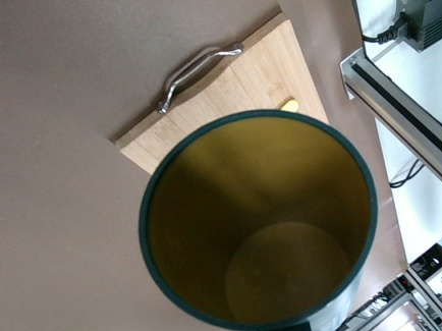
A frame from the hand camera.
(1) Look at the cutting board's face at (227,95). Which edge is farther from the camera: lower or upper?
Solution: the lower edge
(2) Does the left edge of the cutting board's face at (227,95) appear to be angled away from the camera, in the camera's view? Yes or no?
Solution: no
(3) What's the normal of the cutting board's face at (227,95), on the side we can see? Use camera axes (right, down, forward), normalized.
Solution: [0.45, 0.62, -0.64]
